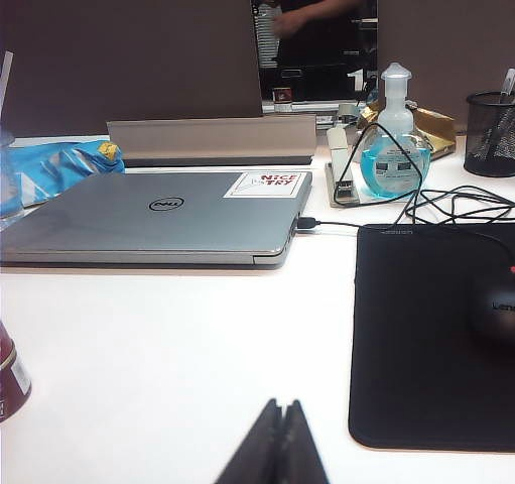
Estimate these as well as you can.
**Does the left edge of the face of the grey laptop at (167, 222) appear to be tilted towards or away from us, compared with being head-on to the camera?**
away

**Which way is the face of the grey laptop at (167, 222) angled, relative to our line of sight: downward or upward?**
up

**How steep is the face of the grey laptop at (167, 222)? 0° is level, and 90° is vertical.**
1 deg

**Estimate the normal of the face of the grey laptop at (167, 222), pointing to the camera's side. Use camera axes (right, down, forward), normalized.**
x=-0.12, y=-0.88, z=-0.47

